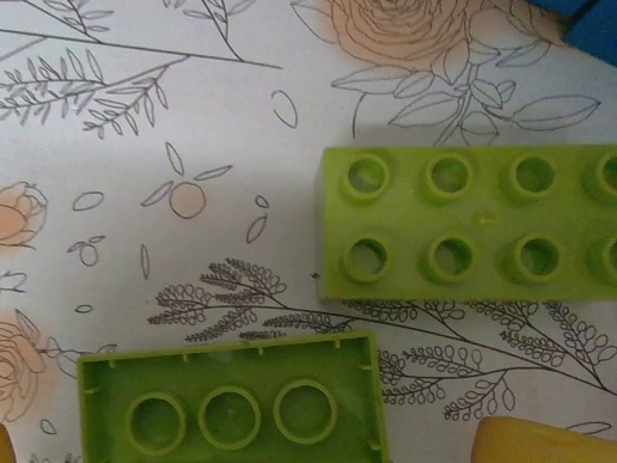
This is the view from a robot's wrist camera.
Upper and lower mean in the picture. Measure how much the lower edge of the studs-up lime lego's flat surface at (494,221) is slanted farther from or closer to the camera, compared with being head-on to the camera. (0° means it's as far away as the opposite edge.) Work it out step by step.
Normal (right, down, forward): [0.06, -0.14, -0.99]
Result: closer to the camera by 10 deg

